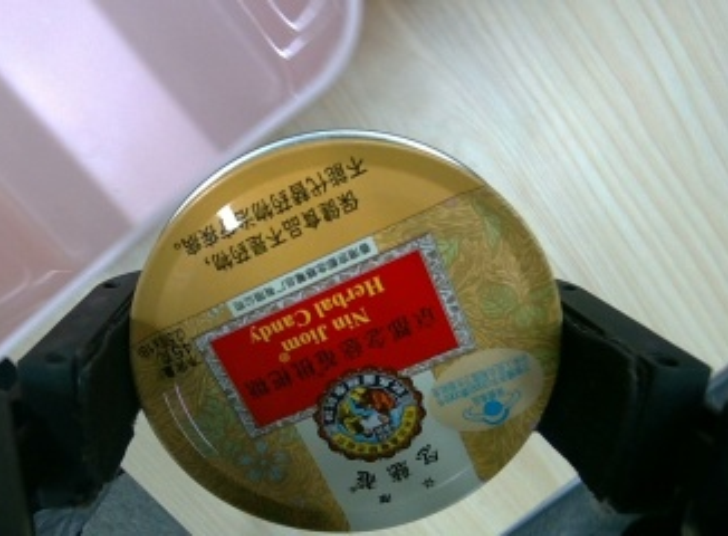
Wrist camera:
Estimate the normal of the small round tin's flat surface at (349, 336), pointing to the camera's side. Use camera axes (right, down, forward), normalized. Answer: [0.13, 0.28, -0.95]
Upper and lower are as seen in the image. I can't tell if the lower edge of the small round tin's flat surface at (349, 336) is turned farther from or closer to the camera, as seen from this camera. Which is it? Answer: Farther.
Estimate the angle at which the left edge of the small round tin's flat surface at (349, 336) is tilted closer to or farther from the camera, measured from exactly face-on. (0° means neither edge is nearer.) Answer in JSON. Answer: {"direction": "closer", "degrees": 6}
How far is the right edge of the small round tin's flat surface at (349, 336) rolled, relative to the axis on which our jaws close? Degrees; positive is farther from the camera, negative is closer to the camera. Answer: -1
